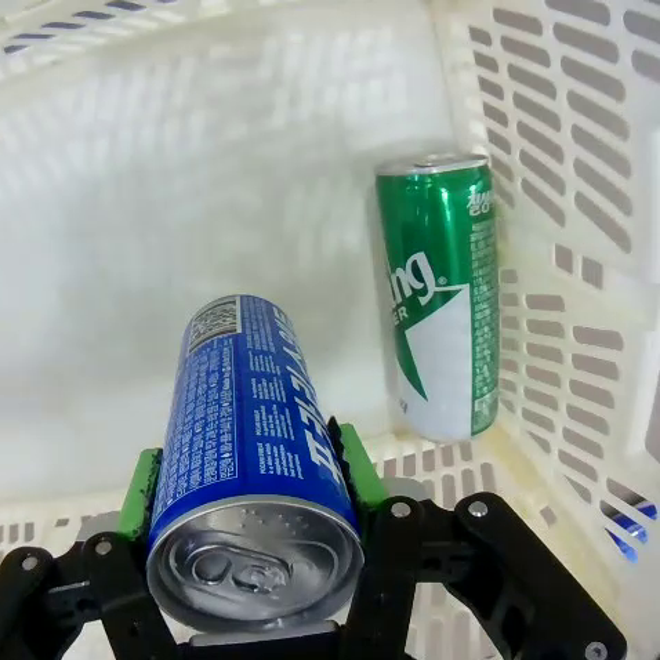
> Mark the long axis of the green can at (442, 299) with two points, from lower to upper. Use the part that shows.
(454, 441) and (420, 159)
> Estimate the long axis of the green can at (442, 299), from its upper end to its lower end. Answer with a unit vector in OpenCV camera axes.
[0.18, 0.92, 0.36]
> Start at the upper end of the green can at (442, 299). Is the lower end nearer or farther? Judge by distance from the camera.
farther
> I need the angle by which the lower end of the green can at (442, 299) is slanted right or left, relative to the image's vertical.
7 degrees right
